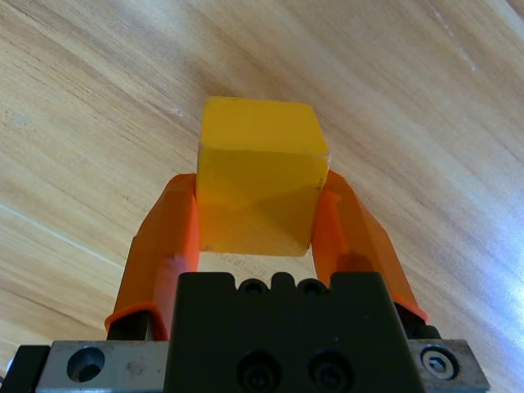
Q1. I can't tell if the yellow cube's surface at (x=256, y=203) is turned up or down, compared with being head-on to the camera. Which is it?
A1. down

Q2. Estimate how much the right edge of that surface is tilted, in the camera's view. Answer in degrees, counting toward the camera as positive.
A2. -2

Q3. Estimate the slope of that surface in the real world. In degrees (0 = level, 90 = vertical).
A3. 3 deg

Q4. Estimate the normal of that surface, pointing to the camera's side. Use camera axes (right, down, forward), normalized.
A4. (0.03, 0.60, -0.80)

